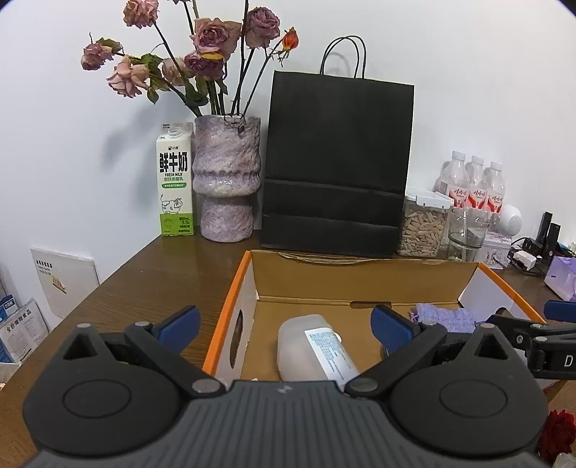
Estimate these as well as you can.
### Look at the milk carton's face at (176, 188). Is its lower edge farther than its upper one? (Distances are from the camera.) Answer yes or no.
yes

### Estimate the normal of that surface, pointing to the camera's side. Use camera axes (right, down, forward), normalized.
(0.18, 0.33, -0.93)

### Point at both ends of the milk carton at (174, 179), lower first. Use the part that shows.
(177, 235) and (175, 122)

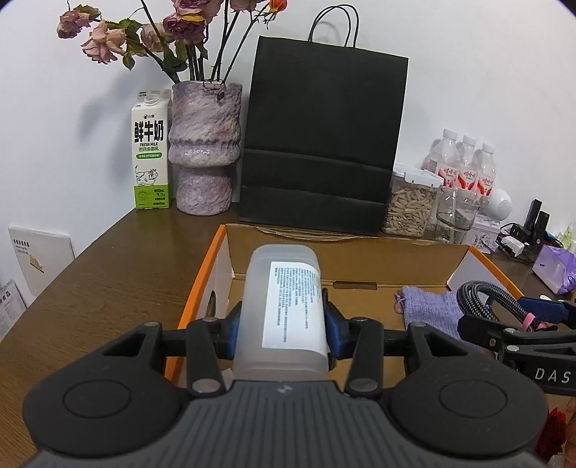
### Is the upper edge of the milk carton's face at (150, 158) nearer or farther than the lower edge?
nearer

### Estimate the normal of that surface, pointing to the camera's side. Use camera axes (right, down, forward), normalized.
(0.24, 0.43, -0.87)

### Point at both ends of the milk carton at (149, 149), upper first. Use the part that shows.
(152, 90) and (151, 209)

